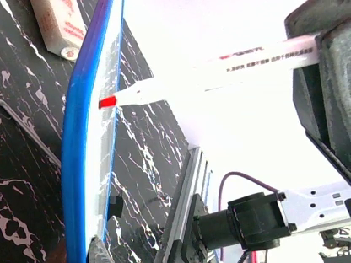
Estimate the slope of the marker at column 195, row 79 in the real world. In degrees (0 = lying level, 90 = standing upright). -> 58 deg
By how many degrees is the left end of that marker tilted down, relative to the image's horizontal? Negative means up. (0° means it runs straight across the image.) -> 16
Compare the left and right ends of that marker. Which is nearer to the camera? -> the left end
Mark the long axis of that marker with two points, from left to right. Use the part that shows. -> column 98, row 106 and column 318, row 45
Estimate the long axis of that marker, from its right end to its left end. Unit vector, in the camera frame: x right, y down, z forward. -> [-0.94, 0.24, -0.26]
